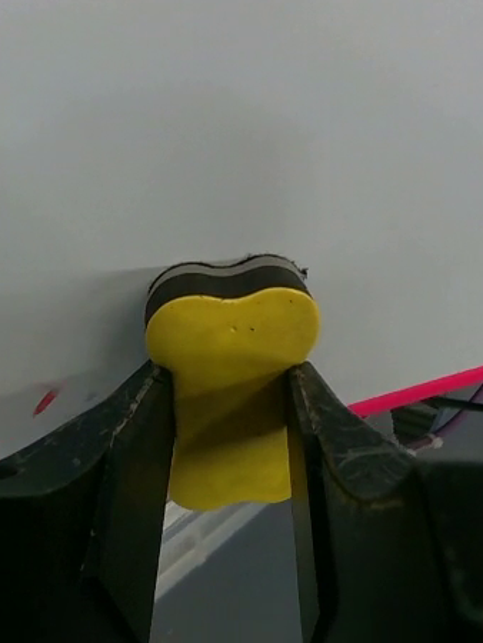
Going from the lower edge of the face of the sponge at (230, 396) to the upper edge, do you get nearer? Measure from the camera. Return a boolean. true
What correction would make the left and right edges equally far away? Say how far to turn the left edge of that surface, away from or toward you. turn it 7 degrees away from me
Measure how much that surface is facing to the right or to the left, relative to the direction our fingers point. 9 degrees to the right
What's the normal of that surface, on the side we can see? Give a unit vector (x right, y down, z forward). x=0.11, y=0.43, z=-0.89
